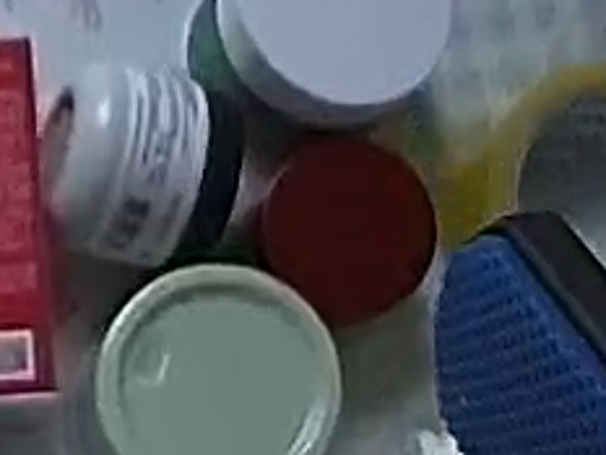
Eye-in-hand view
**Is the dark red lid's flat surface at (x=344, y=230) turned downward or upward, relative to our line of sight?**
upward

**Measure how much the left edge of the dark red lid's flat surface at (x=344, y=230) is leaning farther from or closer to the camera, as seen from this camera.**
20° closer to the camera

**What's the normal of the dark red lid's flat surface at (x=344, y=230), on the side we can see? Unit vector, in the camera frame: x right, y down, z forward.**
x=0.31, y=-0.24, z=-0.92

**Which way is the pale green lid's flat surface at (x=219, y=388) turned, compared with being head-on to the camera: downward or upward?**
upward

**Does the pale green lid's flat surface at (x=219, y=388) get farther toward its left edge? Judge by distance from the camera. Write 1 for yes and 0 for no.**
0

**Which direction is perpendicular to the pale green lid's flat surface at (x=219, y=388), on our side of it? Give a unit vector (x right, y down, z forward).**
x=0.31, y=-0.31, z=-0.90

